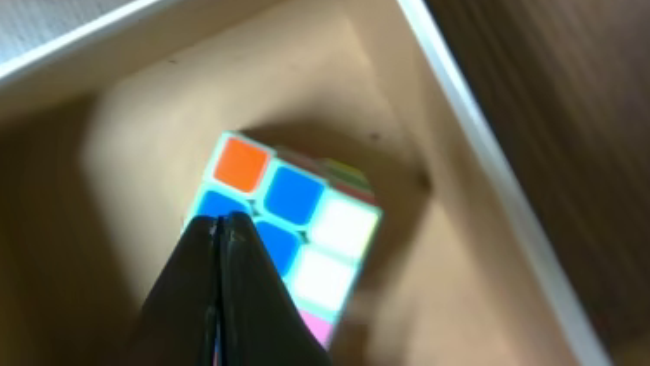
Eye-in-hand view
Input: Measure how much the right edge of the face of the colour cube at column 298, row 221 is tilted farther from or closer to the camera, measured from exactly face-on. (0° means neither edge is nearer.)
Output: 0°
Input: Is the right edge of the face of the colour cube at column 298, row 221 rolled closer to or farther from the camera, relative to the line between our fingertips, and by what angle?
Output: closer to the camera by 7°
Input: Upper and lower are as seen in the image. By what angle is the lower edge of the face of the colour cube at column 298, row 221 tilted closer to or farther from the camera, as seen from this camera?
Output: farther from the camera by 11°
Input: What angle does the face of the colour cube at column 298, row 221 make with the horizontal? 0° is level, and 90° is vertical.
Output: 1°
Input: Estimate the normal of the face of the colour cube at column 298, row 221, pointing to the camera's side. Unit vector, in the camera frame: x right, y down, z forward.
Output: [0.05, 0.13, -0.99]
